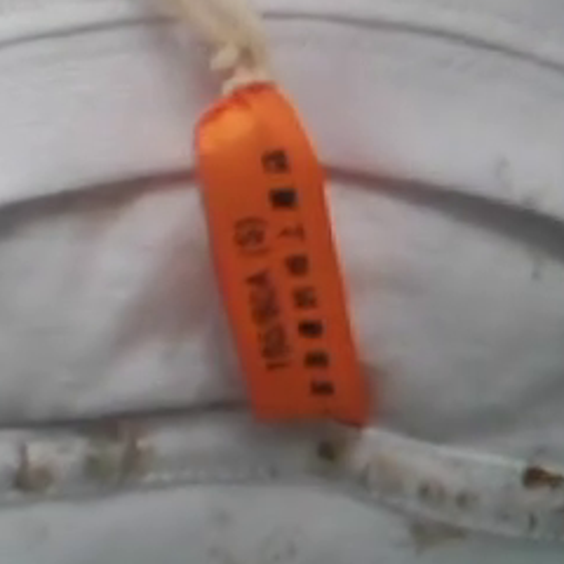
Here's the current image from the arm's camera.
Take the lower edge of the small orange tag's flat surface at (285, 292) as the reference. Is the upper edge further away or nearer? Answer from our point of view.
Nearer
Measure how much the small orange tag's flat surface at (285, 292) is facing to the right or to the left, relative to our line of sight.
To the right by 14 degrees
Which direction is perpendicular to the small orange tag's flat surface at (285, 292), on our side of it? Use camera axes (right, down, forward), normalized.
x=0.17, y=0.66, z=-0.73
